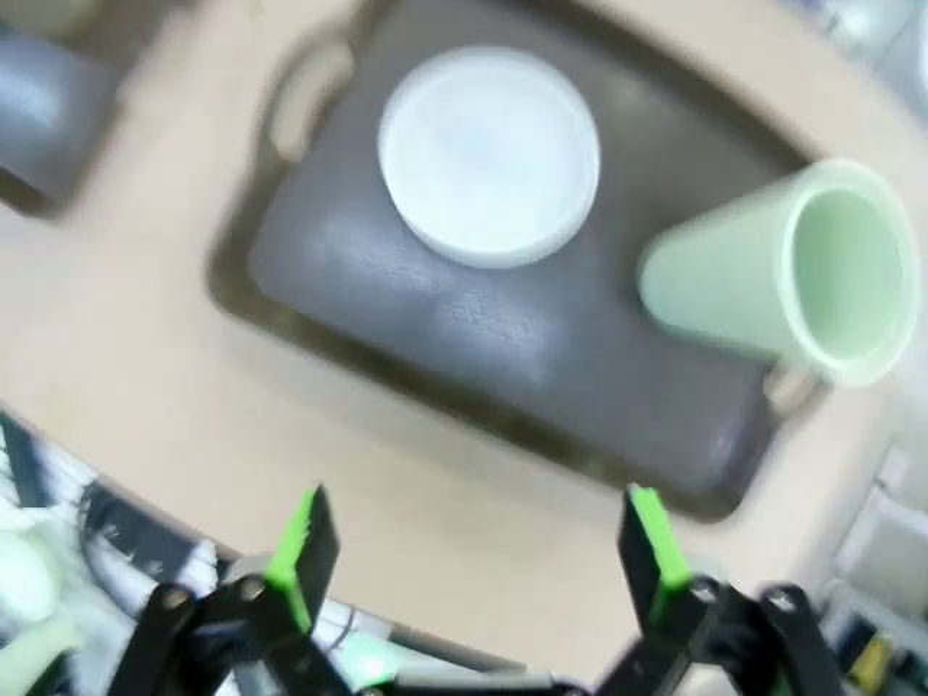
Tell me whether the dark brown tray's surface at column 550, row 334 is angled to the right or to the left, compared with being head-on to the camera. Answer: right
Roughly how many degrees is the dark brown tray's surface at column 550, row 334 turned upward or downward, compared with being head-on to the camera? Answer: 3 deg down
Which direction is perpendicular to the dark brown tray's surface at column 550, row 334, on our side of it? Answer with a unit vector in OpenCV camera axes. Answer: x=0.08, y=0.07, z=-0.99
